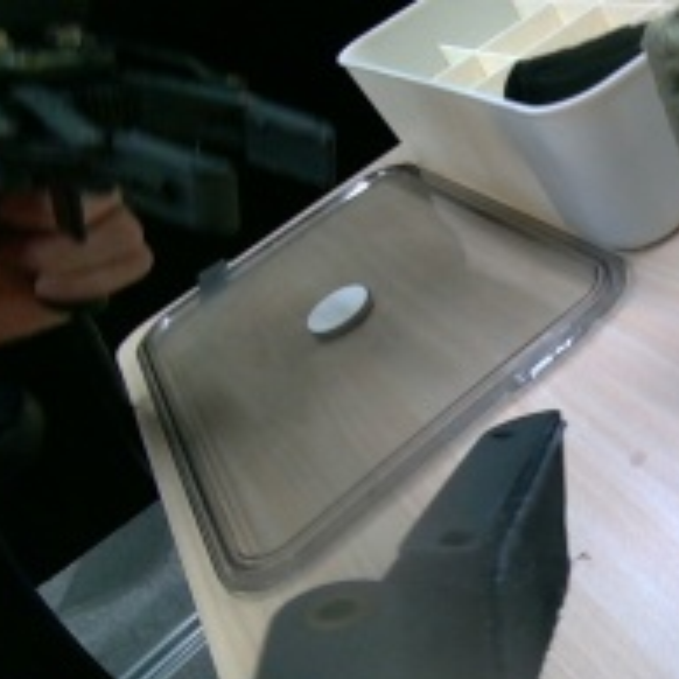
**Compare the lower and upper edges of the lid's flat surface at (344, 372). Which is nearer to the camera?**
lower

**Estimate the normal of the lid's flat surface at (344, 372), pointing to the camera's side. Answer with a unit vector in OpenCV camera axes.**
x=-0.58, y=-0.70, z=-0.42

